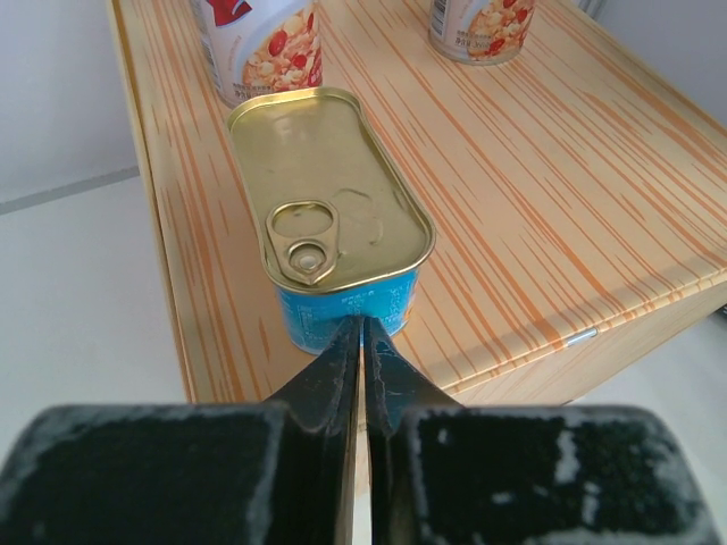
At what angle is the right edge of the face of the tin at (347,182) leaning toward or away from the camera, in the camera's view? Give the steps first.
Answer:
Normal (right, down, forward): [0.03, -0.54, -0.84]
Result: 1 degree away from the camera
